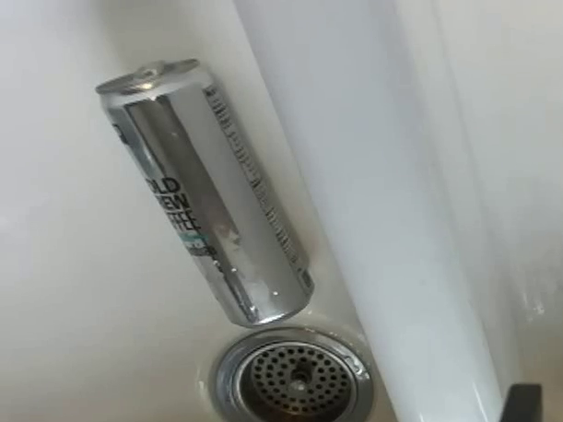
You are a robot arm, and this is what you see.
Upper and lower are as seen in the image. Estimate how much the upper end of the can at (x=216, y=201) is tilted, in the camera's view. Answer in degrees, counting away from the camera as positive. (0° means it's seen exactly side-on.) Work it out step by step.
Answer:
Ends: upper (x=143, y=65); lower (x=279, y=320)
Axis, lower to upper (right, down, forward): [-0.36, -0.87, -0.34]
Result: -18
